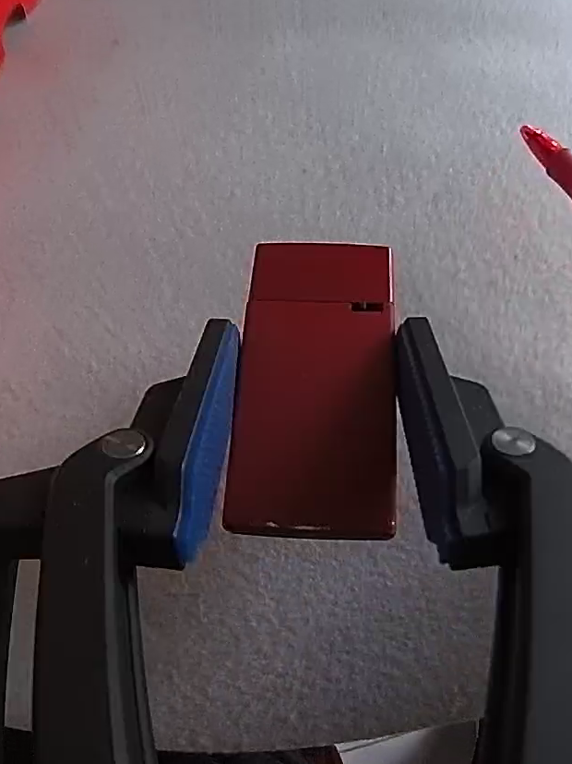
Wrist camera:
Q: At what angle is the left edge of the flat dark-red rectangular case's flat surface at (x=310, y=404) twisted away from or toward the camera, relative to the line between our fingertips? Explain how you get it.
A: Normal (right, down, forward): x=-0.05, y=-0.31, z=-0.95
Line between the fingertips: x=1.00, y=0.01, z=-0.03
Result: 1° away.
